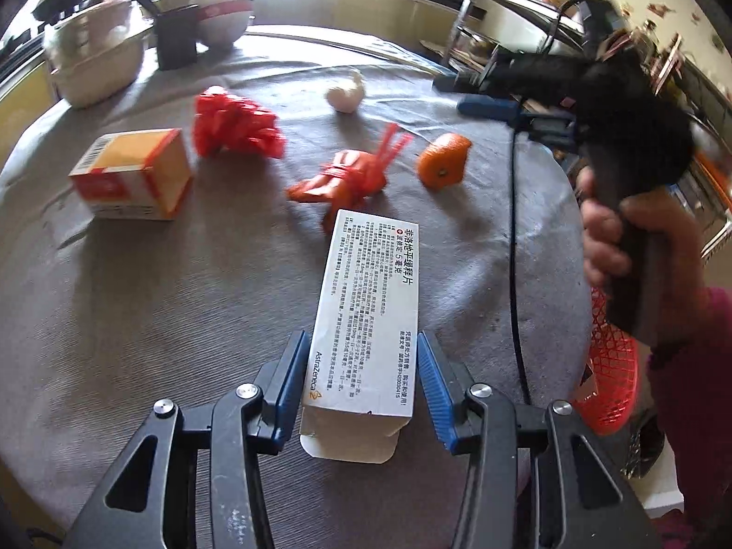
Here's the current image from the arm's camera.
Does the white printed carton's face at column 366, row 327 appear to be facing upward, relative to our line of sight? yes
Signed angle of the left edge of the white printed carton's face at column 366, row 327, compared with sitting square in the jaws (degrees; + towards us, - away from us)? 6
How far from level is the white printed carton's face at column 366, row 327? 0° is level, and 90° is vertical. 7°
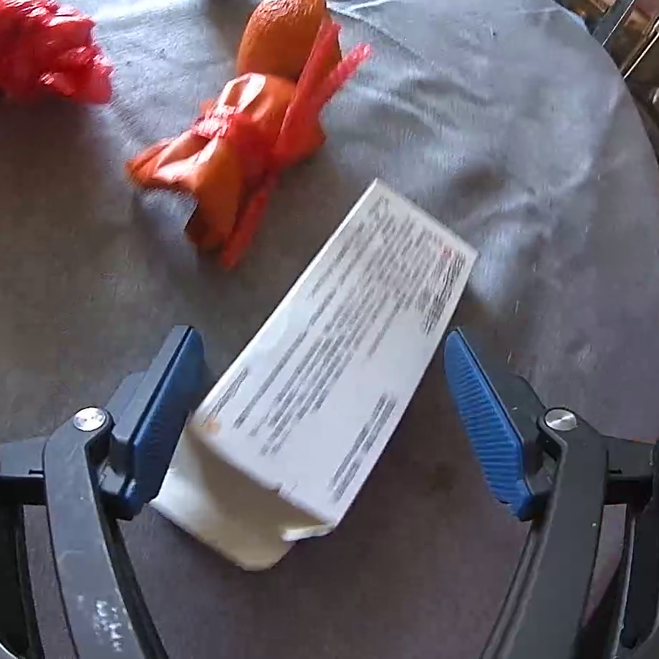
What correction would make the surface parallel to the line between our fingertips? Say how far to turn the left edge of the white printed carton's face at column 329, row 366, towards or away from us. turn it 17° away from us
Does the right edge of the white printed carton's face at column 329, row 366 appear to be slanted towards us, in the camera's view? no
